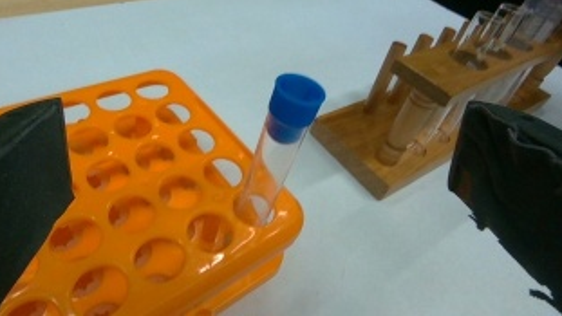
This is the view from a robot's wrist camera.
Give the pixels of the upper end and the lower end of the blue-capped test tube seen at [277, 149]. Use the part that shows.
[307, 77] and [247, 222]
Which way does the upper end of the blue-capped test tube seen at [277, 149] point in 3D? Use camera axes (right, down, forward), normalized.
x=0.28, y=-0.65, z=-0.71
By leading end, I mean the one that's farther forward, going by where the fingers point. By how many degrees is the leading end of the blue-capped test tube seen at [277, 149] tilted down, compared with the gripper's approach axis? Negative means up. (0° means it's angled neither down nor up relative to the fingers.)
67
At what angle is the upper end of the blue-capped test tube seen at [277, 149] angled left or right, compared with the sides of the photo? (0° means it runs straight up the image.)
22° right
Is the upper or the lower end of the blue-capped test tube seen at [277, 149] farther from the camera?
Lower
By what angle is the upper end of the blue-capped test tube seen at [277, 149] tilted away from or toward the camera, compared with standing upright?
1° toward
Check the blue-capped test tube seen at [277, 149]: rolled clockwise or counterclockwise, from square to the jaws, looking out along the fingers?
Clockwise
